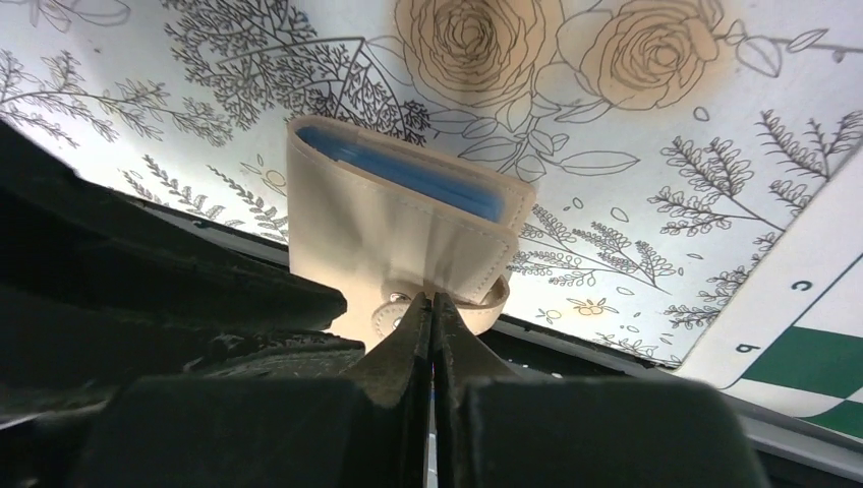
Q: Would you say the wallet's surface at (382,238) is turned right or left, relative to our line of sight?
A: left
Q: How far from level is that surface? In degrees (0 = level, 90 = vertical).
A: 7°
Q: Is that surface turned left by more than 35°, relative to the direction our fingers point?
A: no
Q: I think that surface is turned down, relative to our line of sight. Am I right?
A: yes
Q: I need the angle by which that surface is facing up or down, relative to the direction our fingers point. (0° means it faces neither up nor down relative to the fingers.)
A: up by 9°
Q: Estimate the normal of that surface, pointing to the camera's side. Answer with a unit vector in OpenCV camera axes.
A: [-0.33, 0.62, -0.71]
